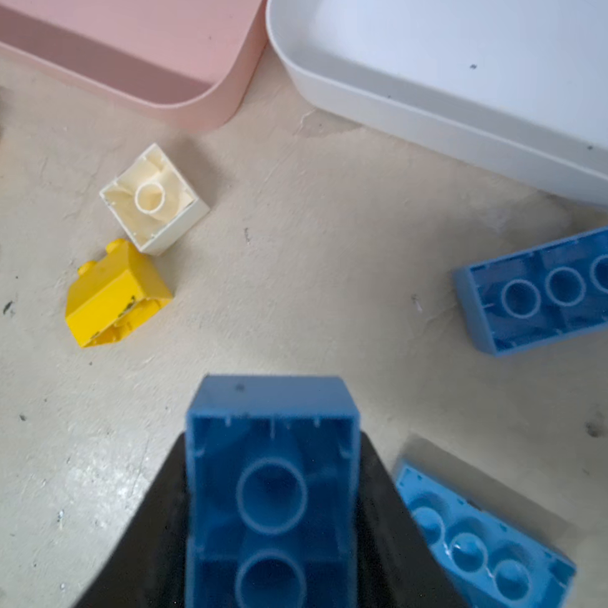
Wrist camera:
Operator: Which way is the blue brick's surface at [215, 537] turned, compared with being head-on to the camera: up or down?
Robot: Down.
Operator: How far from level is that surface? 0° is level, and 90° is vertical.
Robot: 9°.
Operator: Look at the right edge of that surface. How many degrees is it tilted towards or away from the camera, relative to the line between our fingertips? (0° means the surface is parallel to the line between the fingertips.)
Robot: 1° towards the camera.
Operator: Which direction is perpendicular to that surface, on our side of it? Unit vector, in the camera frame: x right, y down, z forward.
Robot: [0.07, 0.10, -0.99]
